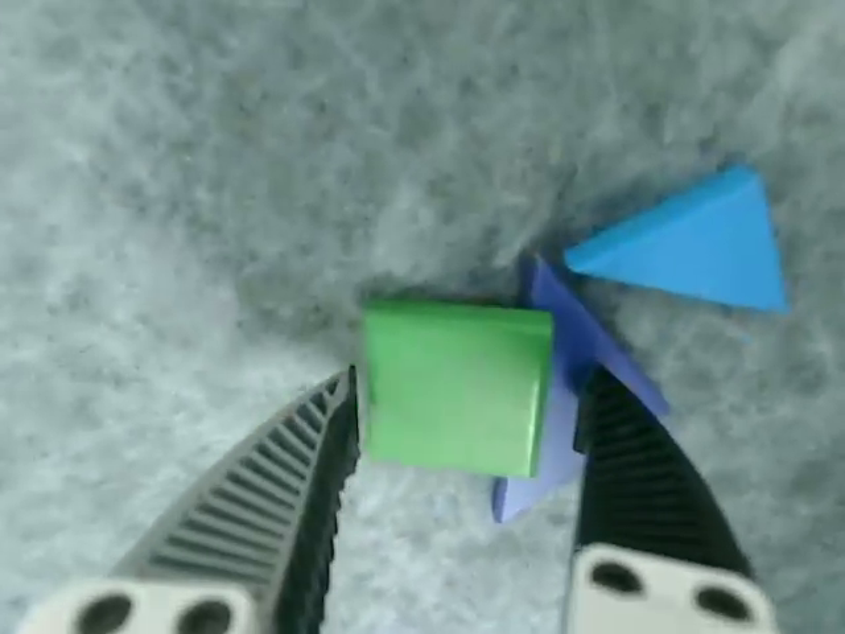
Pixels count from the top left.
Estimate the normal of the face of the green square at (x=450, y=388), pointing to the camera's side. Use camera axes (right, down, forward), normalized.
x=-0.06, y=0.39, z=-0.92

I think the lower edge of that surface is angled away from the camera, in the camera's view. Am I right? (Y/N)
Y

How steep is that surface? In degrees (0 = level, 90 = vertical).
8°

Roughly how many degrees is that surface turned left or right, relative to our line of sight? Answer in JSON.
{"direction": "left", "degrees": 1}

